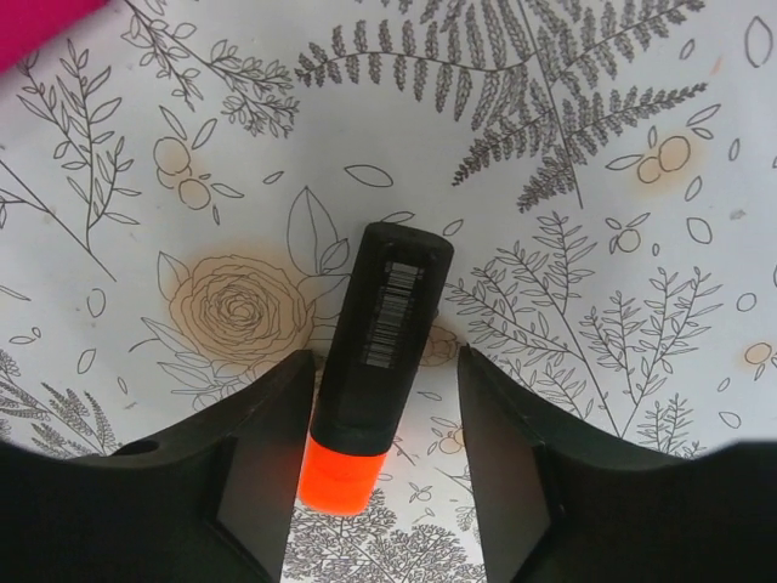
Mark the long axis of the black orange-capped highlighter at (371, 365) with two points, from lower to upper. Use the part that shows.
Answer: (326, 514) and (413, 227)
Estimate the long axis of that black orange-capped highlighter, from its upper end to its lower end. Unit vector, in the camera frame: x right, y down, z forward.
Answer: [-0.26, 0.87, 0.42]
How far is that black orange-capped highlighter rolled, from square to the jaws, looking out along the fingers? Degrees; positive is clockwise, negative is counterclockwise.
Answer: 16
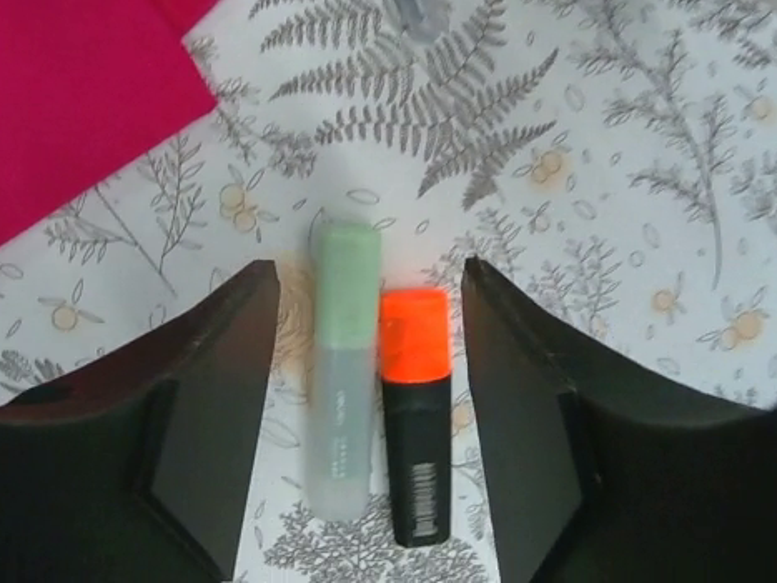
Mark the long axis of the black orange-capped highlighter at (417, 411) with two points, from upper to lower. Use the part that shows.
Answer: (410, 289) and (425, 546)
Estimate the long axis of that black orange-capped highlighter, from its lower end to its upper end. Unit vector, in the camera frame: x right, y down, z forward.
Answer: [-0.06, -0.95, -0.30]
